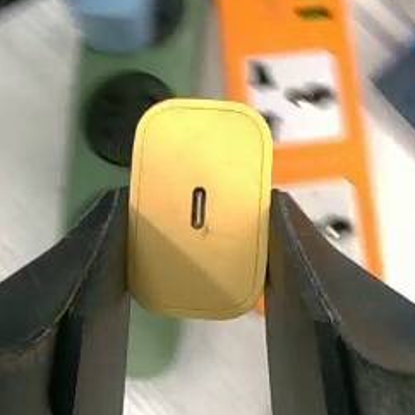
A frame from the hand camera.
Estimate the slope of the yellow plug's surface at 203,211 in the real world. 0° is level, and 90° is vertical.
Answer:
9°
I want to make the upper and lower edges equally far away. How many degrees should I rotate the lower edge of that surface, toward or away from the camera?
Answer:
0°
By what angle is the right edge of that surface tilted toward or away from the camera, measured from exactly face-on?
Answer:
8° toward the camera
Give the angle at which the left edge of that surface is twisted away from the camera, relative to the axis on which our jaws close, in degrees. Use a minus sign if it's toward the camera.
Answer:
8
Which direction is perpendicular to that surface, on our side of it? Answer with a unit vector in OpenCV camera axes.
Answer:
(-0.13, 0.00, -0.99)
